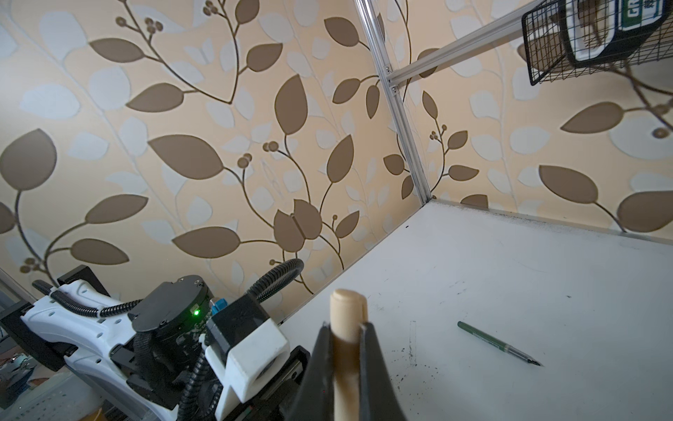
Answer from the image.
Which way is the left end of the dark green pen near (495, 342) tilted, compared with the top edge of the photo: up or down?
Up
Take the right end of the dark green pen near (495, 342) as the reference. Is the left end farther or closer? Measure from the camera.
Farther
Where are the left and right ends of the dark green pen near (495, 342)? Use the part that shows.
(457, 323) and (541, 365)
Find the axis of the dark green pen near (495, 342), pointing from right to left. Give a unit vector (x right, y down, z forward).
x=-0.55, y=-0.10, z=0.83
